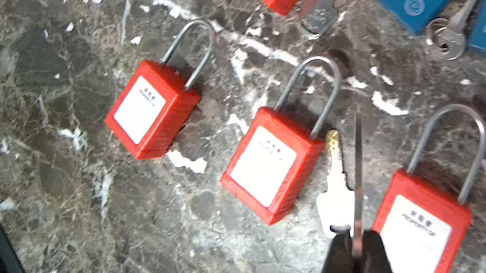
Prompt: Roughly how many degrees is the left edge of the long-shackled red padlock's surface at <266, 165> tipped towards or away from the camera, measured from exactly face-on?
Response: Away by 29°.

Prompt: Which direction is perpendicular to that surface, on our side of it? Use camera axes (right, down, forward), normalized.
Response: x=-0.54, y=0.00, z=-0.84

